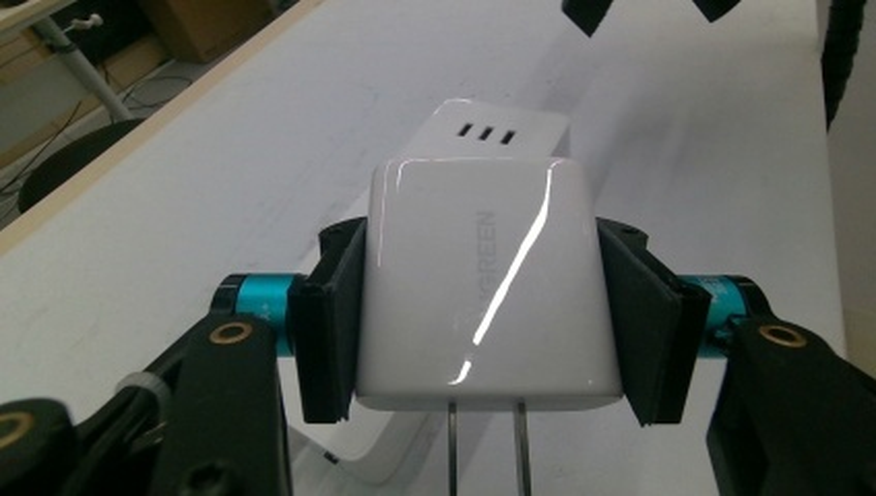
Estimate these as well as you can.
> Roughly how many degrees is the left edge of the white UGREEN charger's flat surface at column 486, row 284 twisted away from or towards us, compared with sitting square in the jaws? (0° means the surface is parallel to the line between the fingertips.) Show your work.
Normal (right, down, forward): x=-0.05, y=-0.40, z=-0.91
Line between the fingertips: x=1.00, y=0.00, z=0.00
Result: Away by 3°.
